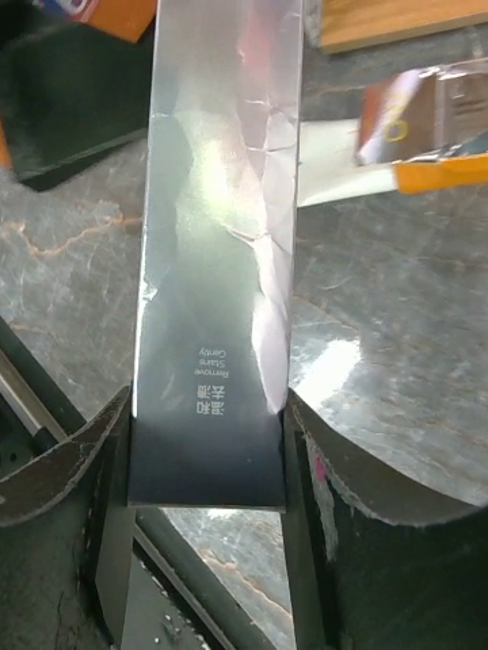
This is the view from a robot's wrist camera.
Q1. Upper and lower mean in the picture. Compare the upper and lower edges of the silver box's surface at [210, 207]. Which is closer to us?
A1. lower

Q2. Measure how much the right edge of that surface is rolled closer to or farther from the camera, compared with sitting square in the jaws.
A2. farther by 2°

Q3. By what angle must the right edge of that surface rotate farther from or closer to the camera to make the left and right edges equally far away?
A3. turn it closer to the camera by 2°

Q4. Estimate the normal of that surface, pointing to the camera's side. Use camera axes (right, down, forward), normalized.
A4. (0.09, -0.11, -0.99)

